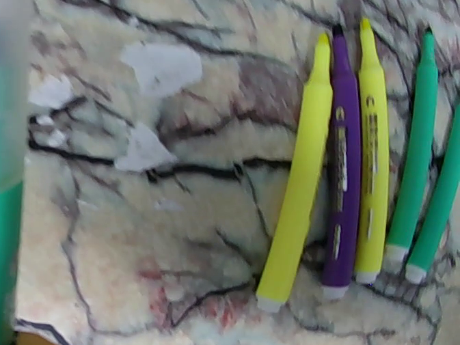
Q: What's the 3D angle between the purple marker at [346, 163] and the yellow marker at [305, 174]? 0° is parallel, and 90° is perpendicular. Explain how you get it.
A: Ends: upper [336, 25]; lower [334, 299]
Axis, lower to upper (right, down, forward): (0.02, -1.00, 0.07)
Other ends: upper [322, 34]; lower [265, 310]
Other axis, lower to upper: (0.23, -0.97, 0.09)
Result: 12°
